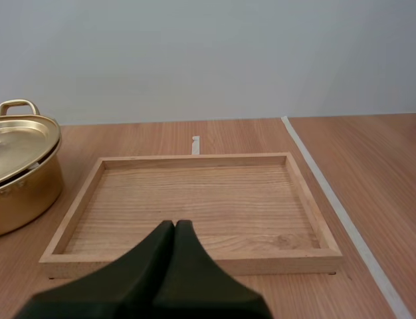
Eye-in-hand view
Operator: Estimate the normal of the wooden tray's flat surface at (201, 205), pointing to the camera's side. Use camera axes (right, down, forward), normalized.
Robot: x=-0.02, y=-0.81, z=-0.58
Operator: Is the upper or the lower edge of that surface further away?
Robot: Upper.
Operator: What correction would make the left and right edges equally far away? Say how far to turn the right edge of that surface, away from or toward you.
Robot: Turn it 3° away from me.
